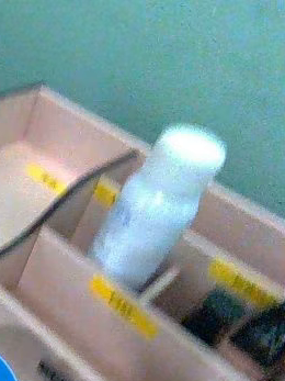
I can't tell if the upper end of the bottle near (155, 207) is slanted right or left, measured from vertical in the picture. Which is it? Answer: right
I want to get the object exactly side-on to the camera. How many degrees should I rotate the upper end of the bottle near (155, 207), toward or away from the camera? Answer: turn it 25 deg away from the camera
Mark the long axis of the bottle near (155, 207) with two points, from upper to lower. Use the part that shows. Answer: (205, 129) and (110, 277)
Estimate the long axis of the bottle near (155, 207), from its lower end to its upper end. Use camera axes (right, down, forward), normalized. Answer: x=0.43, y=-0.81, z=-0.40
